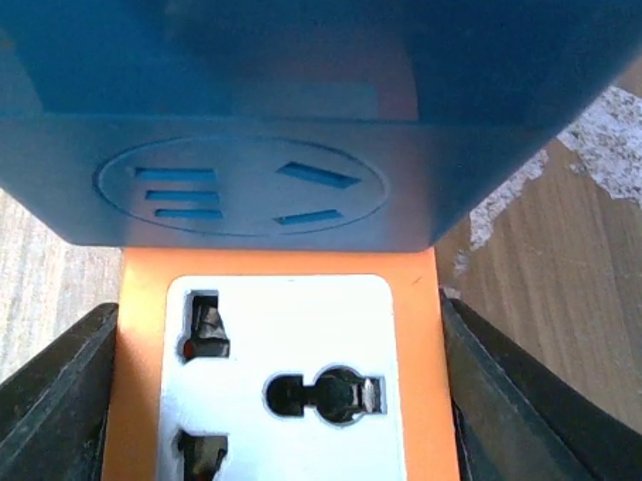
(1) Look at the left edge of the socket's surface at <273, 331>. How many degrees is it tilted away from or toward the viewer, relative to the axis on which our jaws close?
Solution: 4 deg away
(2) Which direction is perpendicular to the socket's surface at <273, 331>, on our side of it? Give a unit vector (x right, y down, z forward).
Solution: x=0.01, y=-0.20, z=-0.98
